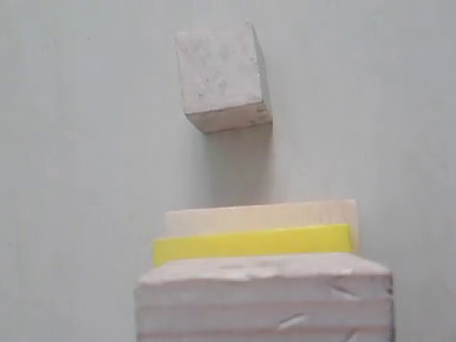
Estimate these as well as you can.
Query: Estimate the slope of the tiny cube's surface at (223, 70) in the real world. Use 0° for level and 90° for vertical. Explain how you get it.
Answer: Normal (right, down, forward): (-0.19, -0.20, -0.96)
Up: (-0.19, -0.19, -0.96)
Result: 1°
